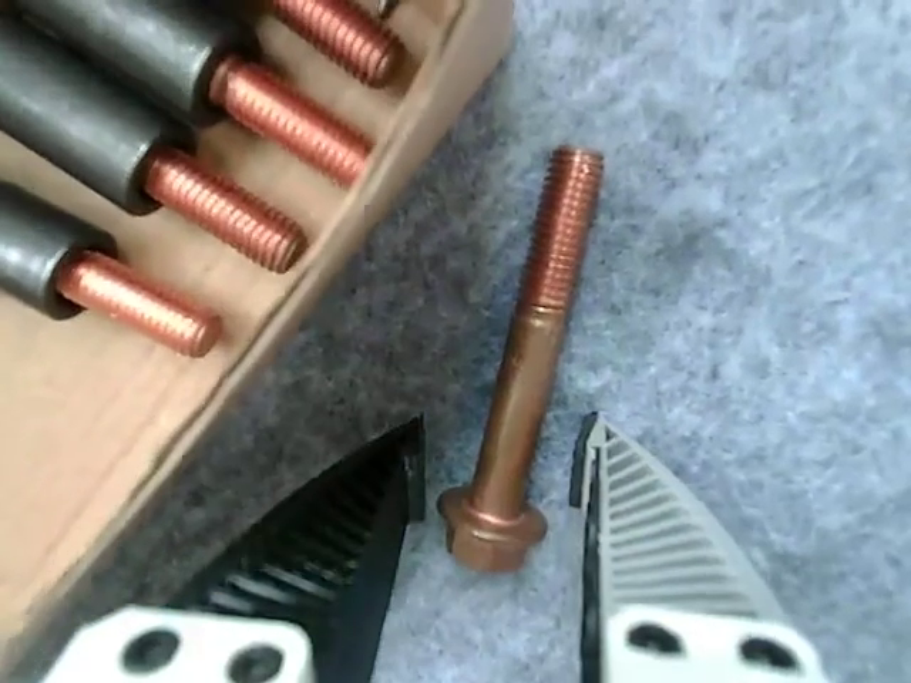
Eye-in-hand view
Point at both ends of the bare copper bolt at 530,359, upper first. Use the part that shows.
581,149 and 479,571
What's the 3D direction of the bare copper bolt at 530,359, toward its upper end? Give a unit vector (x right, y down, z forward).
[0.20, -0.95, -0.25]
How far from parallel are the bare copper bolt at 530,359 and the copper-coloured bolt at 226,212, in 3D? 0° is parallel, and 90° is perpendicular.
69°
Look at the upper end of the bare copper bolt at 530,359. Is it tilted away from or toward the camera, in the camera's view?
toward
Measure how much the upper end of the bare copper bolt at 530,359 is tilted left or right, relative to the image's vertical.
14° right
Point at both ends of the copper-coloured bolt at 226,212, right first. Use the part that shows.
299,257 and 146,163
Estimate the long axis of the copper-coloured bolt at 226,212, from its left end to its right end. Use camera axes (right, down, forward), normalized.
[0.85, 0.52, 0.10]
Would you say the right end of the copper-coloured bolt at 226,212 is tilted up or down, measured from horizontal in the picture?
down
